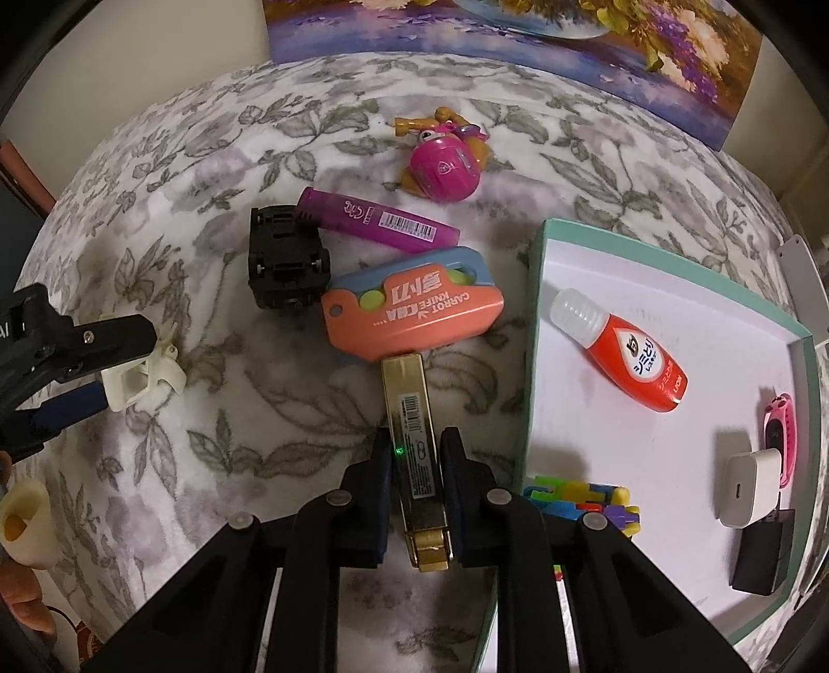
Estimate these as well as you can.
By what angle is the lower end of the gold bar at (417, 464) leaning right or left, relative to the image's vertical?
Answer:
9° right
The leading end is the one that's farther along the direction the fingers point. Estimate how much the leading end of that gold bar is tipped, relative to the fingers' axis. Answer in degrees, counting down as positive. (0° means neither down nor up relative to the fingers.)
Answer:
-59
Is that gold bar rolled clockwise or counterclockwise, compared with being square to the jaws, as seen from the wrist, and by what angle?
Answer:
10° counterclockwise
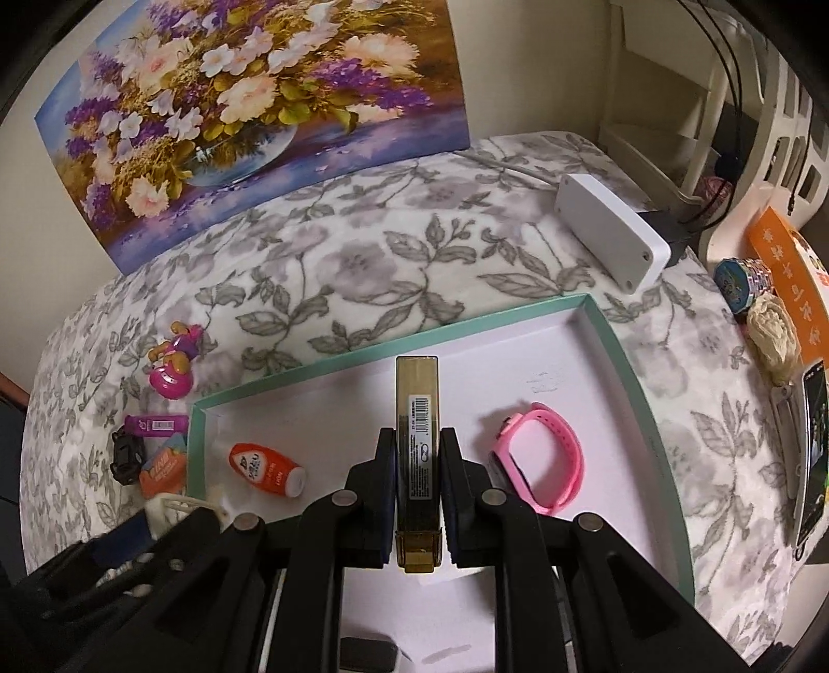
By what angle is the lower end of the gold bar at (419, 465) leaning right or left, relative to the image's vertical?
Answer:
1° right
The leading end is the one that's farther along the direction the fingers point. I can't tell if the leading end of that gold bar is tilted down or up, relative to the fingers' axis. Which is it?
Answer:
Up
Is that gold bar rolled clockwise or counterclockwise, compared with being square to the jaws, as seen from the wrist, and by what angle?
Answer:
1° counterclockwise
